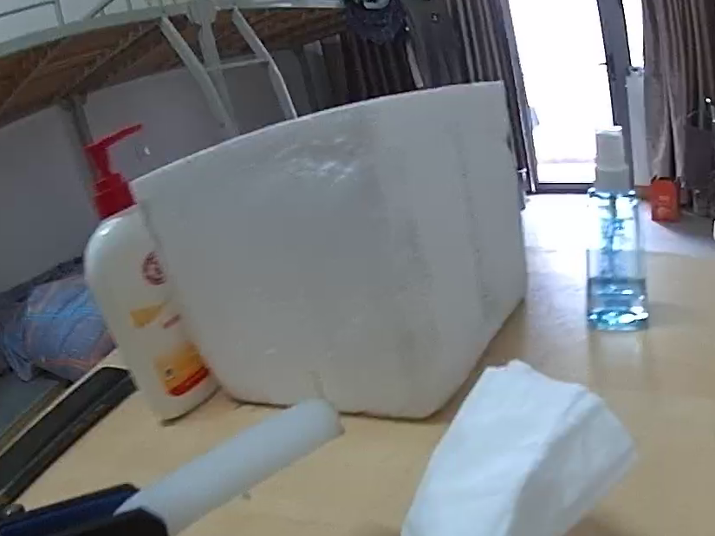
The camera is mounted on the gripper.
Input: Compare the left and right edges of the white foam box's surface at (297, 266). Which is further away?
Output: Left.
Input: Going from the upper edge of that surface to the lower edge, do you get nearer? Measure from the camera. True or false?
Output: False.
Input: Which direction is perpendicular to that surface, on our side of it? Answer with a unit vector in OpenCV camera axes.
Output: [-0.50, 0.39, -0.77]
